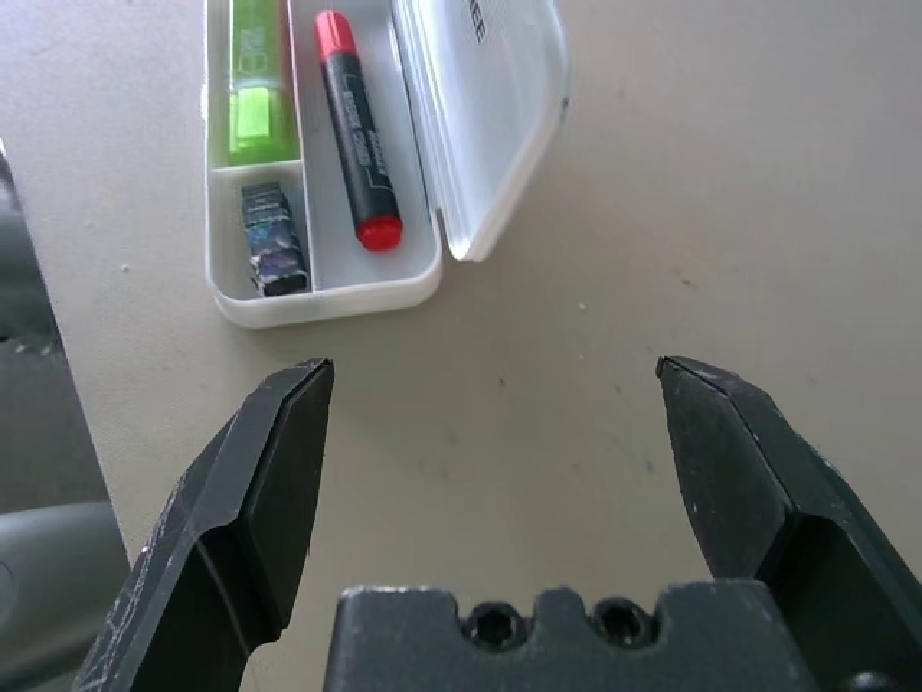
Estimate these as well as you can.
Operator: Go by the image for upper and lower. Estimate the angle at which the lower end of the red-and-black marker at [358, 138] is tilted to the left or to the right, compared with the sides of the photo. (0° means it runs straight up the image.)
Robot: Right by 13°
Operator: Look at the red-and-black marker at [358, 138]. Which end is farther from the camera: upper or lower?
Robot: Upper
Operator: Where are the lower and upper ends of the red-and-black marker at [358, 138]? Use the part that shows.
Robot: [383, 250] and [328, 10]
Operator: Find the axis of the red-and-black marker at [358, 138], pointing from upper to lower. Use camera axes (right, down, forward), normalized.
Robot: [0.24, 0.90, -0.36]
